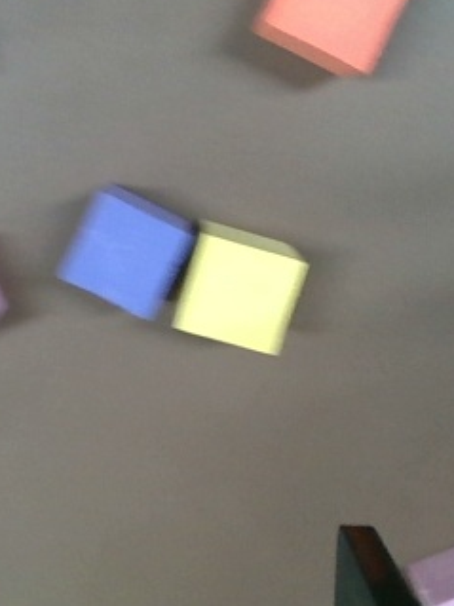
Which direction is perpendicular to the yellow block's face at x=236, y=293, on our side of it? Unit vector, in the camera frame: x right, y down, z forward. x=0.06, y=0.24, z=-0.97
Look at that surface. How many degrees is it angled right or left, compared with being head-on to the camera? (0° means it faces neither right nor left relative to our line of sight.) right by 5 degrees
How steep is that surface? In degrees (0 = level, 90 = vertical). 0 degrees
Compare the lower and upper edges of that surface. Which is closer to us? upper
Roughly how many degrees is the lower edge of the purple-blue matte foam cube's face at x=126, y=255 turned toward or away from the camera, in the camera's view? away by 11 degrees
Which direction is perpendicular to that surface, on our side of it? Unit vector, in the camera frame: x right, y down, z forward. x=0.07, y=0.25, z=-0.96
